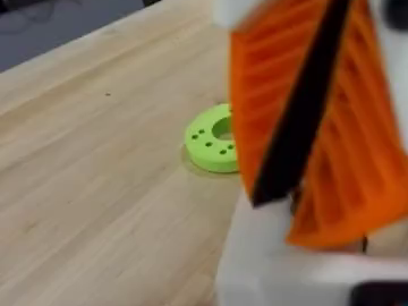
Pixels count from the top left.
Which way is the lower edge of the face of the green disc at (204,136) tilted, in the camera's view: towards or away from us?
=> Towards
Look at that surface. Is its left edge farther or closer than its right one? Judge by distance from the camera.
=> Farther
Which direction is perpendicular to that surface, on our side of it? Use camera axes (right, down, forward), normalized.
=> [-0.23, -0.71, -0.66]
